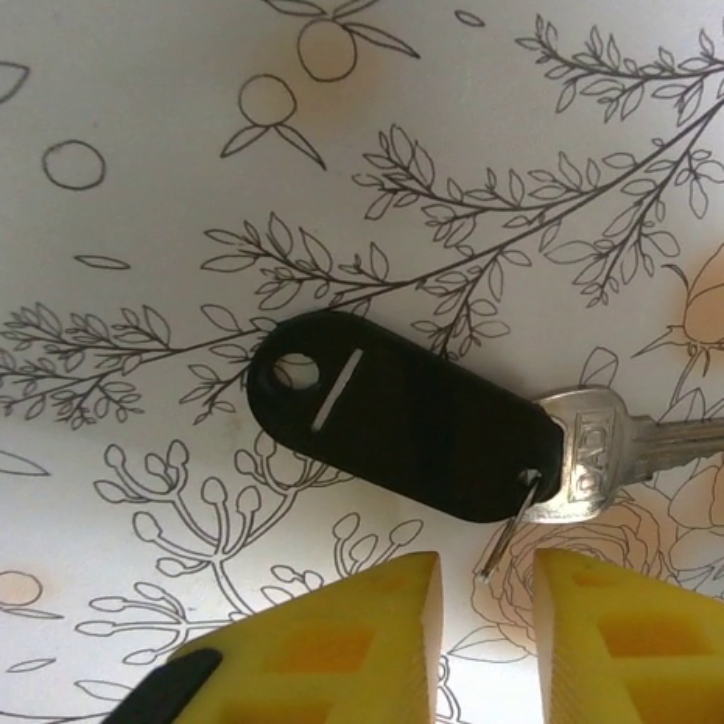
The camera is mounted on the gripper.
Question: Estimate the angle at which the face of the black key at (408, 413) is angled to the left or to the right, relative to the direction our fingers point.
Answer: right by 10°

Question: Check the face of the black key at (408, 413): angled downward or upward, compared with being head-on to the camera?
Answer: down

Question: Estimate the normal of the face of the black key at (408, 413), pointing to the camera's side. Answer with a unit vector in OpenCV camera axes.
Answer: [0.00, 0.35, -0.94]

